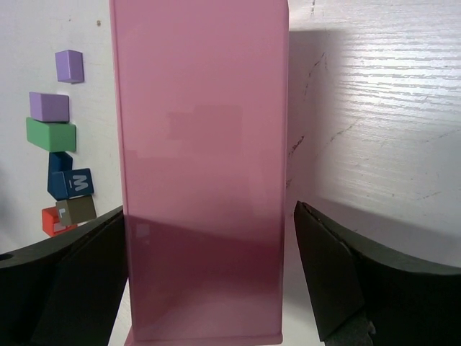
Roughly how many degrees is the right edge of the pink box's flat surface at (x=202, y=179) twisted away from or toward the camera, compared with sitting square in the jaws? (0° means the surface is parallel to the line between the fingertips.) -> away by 2 degrees
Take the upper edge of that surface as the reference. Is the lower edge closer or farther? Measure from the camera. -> farther
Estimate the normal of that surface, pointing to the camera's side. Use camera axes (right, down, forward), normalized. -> [0.04, 0.14, -0.99]
